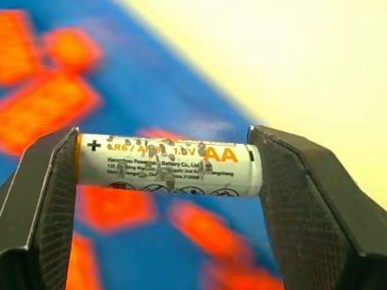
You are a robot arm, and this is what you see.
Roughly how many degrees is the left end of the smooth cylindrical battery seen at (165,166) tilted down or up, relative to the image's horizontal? Up by 4°.
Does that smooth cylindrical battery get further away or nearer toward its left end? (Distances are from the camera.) Nearer.
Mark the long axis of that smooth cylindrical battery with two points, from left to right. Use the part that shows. (76,159) and (261,173)
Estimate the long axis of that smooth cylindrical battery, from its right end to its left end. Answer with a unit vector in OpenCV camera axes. [-0.98, -0.06, -0.21]
